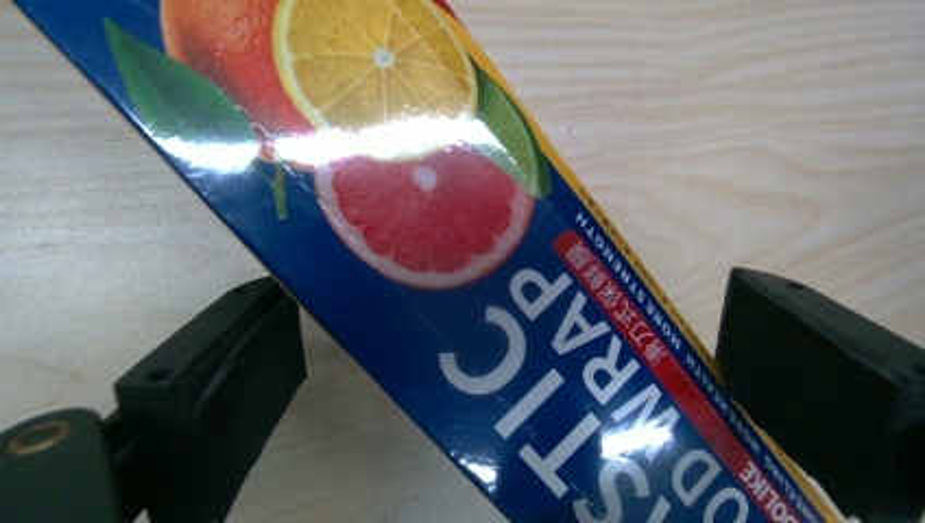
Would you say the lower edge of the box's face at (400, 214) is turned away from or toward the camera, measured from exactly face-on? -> toward
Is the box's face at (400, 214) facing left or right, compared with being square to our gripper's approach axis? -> right
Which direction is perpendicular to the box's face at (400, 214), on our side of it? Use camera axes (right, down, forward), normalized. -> (0.20, -0.08, -0.98)
